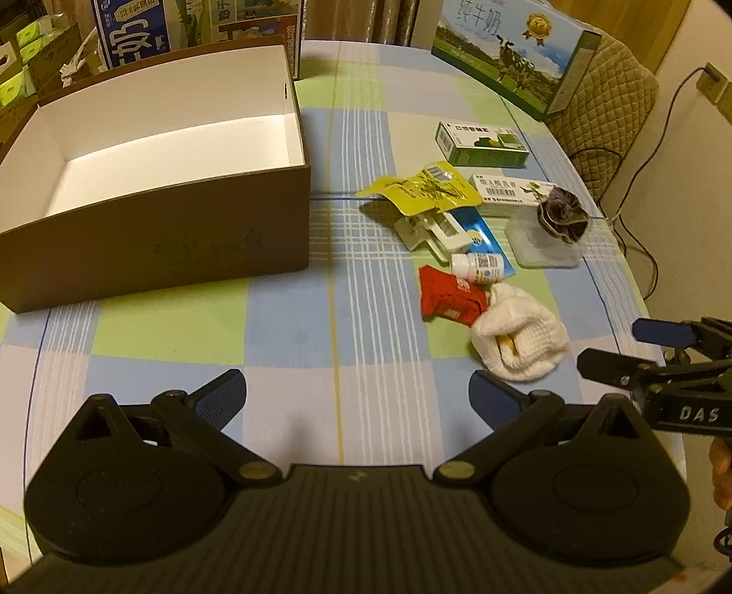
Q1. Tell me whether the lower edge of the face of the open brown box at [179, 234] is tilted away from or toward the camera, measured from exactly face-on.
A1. Away.

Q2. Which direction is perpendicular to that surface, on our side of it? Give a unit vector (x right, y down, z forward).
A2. (0.23, 0.89, -0.41)

